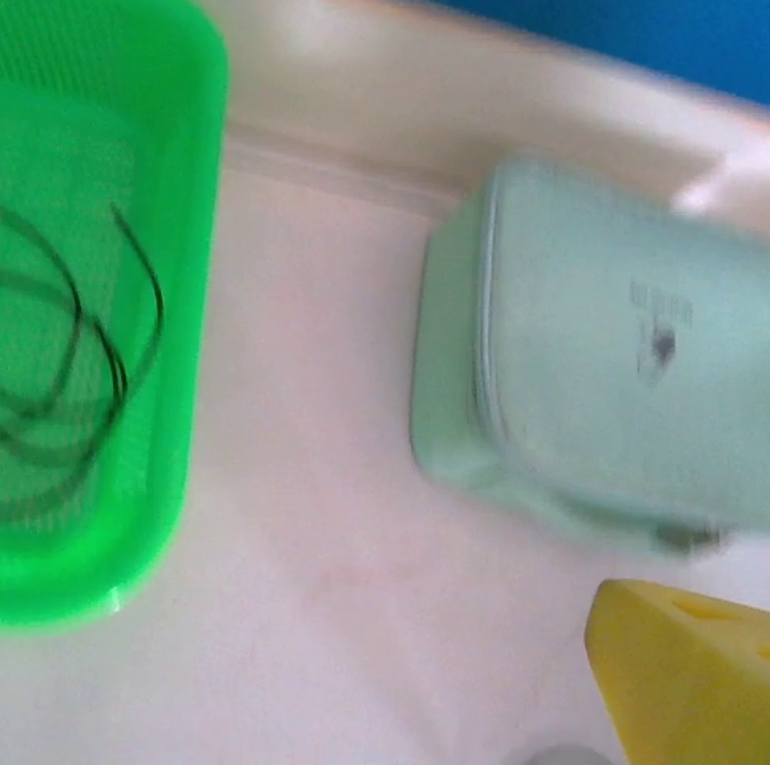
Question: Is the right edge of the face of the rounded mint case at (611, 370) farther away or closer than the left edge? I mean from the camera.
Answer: Farther away.

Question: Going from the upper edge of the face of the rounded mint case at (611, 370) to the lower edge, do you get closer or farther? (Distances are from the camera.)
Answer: Closer.

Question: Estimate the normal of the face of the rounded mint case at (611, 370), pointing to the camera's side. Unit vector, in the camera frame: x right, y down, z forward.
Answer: [0.43, -0.27, -0.86]

